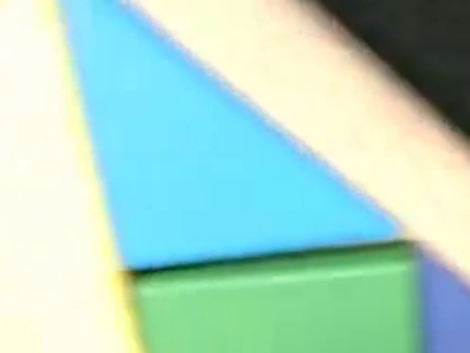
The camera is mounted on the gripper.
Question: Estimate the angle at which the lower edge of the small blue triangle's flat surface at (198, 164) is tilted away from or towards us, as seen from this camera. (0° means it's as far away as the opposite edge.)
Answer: 12° away from us

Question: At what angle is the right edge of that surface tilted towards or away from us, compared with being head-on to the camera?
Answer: 10° towards us

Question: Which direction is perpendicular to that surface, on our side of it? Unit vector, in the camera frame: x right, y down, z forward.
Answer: [-0.14, 0.22, -0.97]

